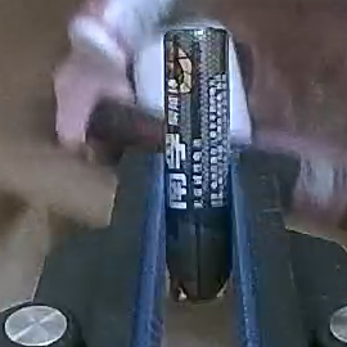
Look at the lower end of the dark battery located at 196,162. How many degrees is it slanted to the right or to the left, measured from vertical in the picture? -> 1° right
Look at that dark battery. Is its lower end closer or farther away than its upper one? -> closer
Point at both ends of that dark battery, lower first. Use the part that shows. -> 199,301 and 194,23
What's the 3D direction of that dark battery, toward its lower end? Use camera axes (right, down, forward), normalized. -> [0.01, 0.98, -0.18]
